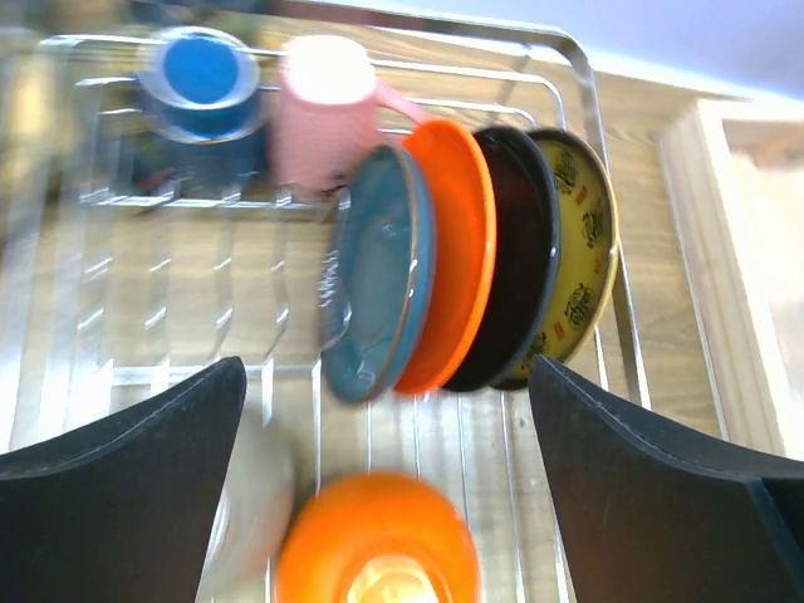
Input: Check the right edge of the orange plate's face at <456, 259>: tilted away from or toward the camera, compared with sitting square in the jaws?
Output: Toward the camera
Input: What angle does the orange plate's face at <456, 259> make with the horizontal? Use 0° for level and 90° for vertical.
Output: 73°
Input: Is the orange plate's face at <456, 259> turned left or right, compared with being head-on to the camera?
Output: Left
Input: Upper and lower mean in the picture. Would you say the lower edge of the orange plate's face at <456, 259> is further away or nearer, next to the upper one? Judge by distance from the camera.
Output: Nearer
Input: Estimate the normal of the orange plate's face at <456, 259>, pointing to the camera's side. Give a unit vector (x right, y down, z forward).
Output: [-0.88, -0.12, -0.47]
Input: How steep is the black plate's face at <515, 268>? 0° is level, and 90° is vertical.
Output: 69°
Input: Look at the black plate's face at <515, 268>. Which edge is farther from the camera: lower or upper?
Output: The upper edge
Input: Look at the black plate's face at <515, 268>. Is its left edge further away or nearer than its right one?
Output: Further away
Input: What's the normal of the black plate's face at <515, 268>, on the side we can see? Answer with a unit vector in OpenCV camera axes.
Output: [-0.85, -0.10, -0.52]
